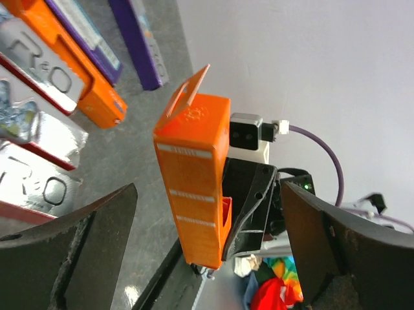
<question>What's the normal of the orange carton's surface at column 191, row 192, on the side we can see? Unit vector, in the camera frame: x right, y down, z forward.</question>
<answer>x=-0.19, y=0.71, z=-0.68</answer>
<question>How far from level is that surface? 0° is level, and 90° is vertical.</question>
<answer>86 degrees</answer>
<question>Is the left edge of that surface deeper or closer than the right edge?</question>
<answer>deeper</answer>
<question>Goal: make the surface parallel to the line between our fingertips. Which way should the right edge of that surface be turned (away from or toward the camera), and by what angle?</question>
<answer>turn it away from the camera by 11 degrees</answer>
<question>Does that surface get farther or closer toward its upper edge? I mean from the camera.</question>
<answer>closer</answer>
